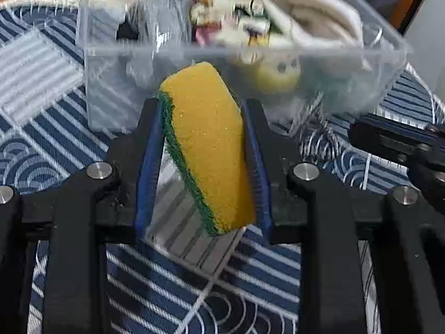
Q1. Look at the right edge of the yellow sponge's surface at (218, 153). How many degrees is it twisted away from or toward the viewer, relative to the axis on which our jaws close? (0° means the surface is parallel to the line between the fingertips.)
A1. 1 degree away from the viewer

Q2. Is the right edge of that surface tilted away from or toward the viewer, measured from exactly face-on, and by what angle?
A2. 4 degrees away from the viewer

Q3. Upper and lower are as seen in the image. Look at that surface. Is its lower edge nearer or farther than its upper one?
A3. nearer

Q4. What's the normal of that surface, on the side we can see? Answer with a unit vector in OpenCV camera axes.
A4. [0.09, -0.21, -0.97]

